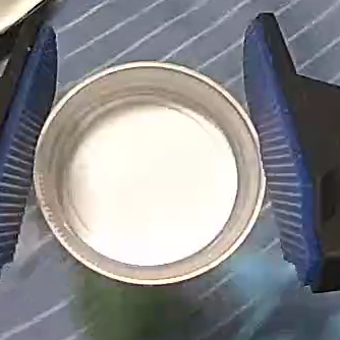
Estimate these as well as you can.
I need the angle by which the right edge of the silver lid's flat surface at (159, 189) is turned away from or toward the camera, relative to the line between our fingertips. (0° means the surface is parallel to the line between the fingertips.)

4° toward the camera.

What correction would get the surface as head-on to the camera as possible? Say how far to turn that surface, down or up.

Turn it 2° down.

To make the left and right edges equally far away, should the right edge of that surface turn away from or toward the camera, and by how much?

Turn it 2° away from the camera.

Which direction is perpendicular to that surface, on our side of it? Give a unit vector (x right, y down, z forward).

[-0.03, -0.06, -1.00]

